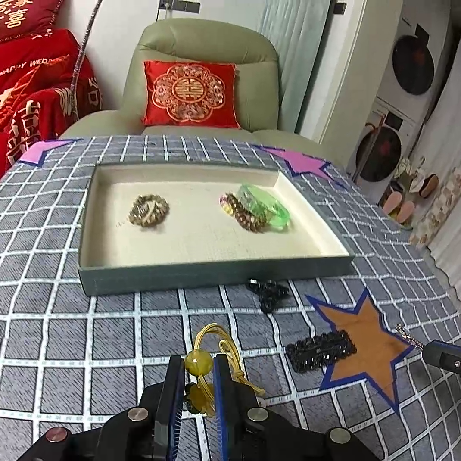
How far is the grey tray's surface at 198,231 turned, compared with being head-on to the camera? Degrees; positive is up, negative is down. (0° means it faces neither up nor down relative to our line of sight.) 53
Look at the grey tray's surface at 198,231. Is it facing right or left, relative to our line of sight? Right
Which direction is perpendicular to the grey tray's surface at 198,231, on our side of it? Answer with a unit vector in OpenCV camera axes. [0.23, -0.78, -0.58]
